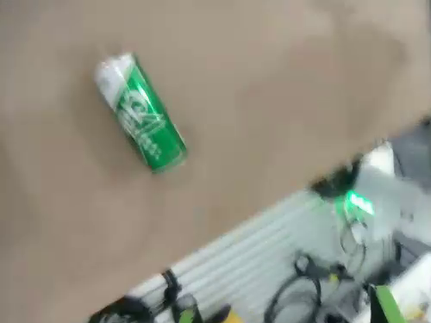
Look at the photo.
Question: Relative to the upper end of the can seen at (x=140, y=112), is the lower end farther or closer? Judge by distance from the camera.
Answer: Farther

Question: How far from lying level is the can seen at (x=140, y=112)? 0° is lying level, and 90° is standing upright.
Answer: 0 deg

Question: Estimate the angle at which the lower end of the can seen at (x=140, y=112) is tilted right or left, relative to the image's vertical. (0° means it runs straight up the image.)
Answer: 32 deg right

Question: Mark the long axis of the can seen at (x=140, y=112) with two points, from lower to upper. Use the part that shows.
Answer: (x=174, y=166) and (x=108, y=58)

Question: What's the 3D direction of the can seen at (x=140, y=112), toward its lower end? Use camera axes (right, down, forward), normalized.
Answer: x=0.46, y=0.79, z=0.41

